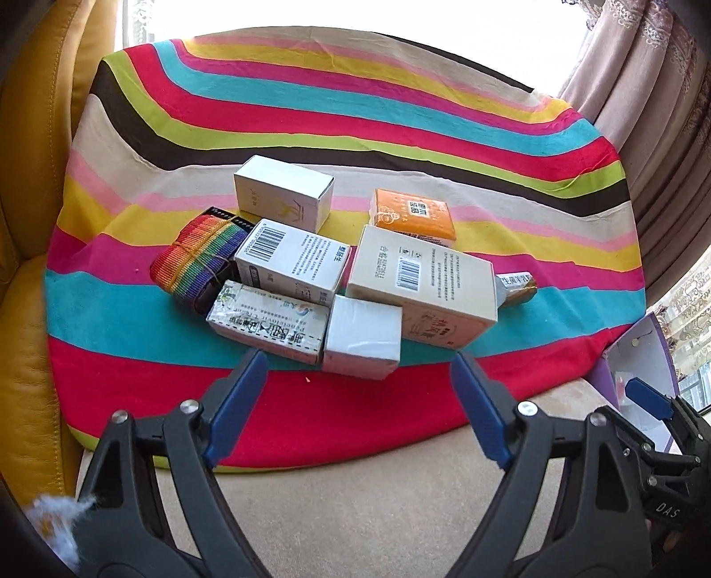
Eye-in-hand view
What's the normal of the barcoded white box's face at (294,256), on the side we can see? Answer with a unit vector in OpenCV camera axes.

(0.17, -0.53, -0.83)

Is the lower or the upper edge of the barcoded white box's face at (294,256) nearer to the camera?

the lower edge

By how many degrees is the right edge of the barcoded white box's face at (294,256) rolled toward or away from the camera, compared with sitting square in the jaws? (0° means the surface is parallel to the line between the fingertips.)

9 degrees away from the camera

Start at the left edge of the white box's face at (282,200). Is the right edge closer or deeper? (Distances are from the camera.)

closer

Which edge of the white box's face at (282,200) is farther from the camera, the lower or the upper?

the lower edge

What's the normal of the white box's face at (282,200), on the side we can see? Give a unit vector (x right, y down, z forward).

(-0.30, 0.76, -0.57)

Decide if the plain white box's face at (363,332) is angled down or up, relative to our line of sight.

up

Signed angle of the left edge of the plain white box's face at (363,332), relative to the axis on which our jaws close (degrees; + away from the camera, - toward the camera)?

-8

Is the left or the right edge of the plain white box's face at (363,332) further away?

the right edge

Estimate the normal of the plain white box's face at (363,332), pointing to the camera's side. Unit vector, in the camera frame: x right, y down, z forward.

(0.14, -0.52, -0.84)

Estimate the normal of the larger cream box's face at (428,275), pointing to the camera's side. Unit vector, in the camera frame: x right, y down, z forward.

(0.16, -0.54, -0.83)

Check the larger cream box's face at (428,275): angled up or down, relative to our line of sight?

up

